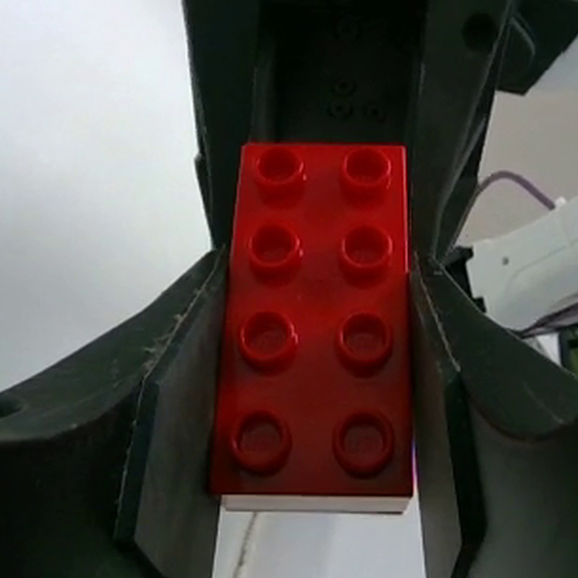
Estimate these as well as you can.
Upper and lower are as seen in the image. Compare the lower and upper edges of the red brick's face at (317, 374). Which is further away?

The upper edge.

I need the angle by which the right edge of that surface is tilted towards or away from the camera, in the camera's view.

Towards the camera by 2 deg.

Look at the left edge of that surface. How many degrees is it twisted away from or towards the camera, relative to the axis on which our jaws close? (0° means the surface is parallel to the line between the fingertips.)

Towards the camera by 1 deg.

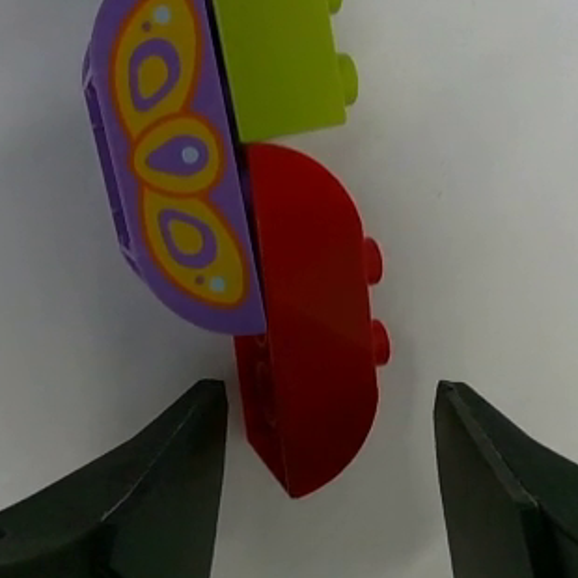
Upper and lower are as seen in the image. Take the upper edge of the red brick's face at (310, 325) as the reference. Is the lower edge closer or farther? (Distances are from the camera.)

Farther.

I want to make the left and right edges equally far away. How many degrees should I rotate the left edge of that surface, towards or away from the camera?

Turn it away from the camera by 18 deg.

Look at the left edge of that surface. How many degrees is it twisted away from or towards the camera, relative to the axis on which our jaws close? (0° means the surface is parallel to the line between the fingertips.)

Towards the camera by 19 deg.

